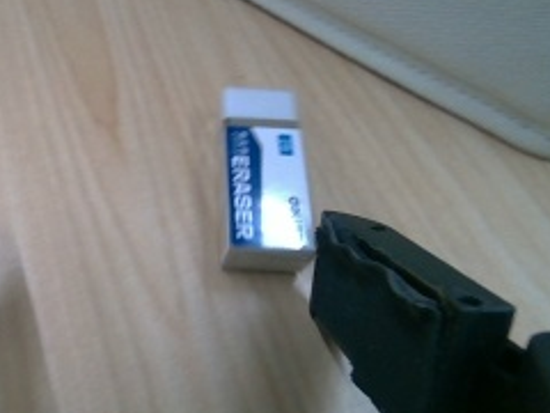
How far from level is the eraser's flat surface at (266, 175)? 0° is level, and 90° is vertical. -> 5°
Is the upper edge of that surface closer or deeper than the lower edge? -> deeper
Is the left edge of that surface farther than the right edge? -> nope
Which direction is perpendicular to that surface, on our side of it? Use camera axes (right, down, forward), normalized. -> (0.22, -0.43, -0.87)
